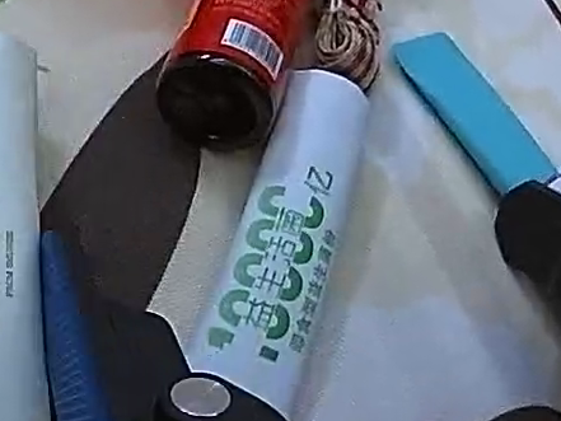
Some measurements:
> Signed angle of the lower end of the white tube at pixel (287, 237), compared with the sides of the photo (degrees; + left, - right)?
17
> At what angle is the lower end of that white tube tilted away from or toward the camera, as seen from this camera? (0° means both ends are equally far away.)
toward by 30 degrees
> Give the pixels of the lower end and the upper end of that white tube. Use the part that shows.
(231, 398) and (333, 72)
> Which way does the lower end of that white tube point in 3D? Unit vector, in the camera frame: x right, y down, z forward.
(-0.26, 0.83, -0.50)
